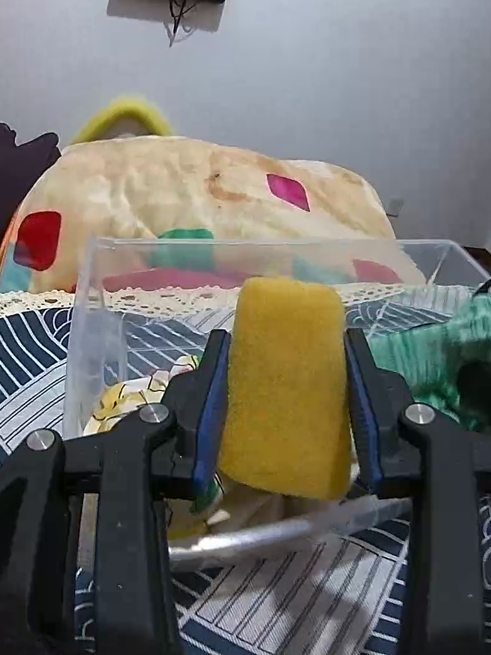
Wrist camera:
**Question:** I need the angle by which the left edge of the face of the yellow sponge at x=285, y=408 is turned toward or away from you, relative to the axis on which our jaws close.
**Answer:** 5° away from me

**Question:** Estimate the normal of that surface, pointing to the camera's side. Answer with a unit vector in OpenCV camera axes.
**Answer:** (-0.18, -0.13, -0.98)

